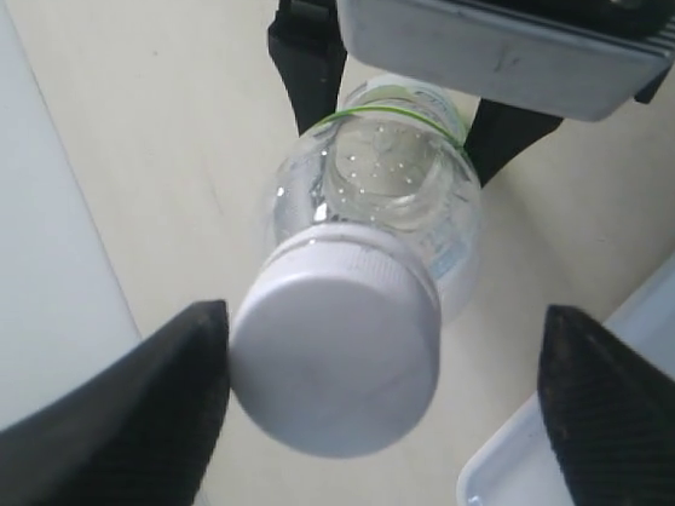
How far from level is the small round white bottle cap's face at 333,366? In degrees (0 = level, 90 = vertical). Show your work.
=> Normal (right, down, forward): x=-0.17, y=0.36, z=-0.92
Up: x=-0.58, y=0.19, z=-0.79
Result: 27 degrees
